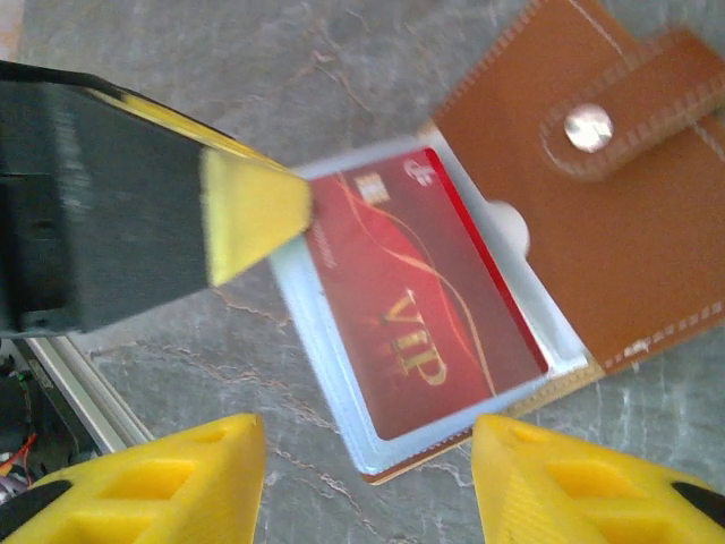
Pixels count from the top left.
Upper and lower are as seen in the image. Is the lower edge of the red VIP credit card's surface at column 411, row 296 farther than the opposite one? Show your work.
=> Normal (right, down, forward): [0.06, -0.35, -0.93]
Result: No.
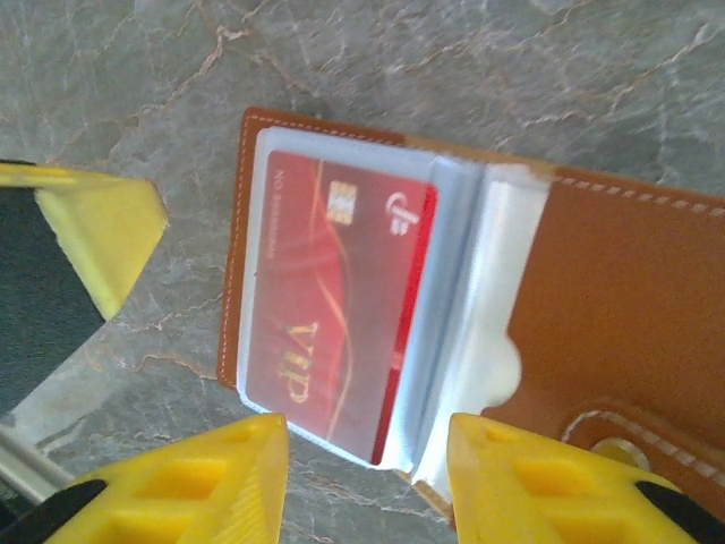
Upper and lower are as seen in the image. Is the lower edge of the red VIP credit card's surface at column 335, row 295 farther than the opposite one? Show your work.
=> Normal (right, down, forward): [-0.50, 0.19, -0.85]
Result: Yes.
